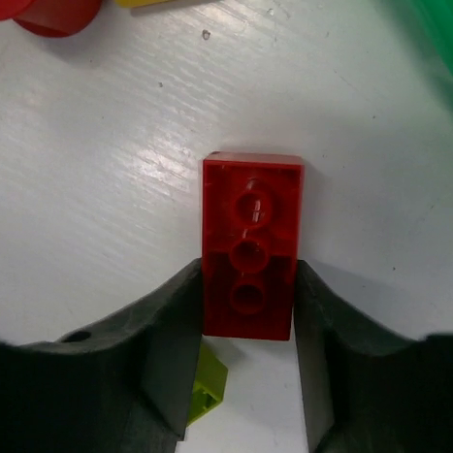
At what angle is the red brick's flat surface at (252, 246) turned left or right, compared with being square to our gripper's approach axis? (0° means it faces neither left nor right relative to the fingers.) 3° left
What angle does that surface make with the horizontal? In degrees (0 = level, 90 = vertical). 3°
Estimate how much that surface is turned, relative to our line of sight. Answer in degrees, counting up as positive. -20
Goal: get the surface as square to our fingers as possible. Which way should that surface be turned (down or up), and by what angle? turn it 34° down
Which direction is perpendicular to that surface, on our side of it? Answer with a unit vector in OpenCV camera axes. (-0.14, 0.29, -0.95)
